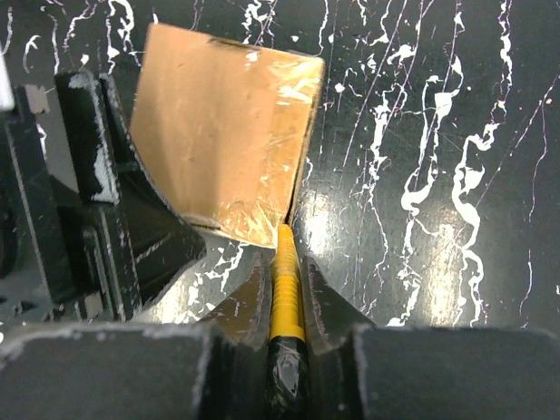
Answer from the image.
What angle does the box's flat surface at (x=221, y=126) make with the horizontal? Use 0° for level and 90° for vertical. 2°
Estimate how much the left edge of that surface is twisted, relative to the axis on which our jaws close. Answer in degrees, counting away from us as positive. 1
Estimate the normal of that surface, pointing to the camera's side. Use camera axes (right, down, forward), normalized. [-0.05, 0.07, -1.00]
